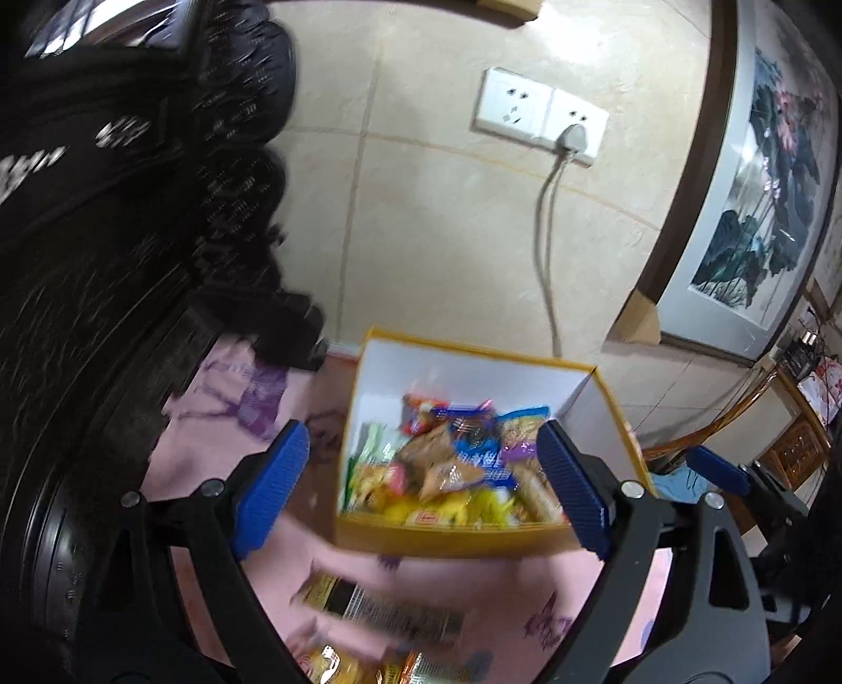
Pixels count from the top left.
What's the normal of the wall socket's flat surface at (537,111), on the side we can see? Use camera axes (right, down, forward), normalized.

[0.00, 0.61, -0.79]

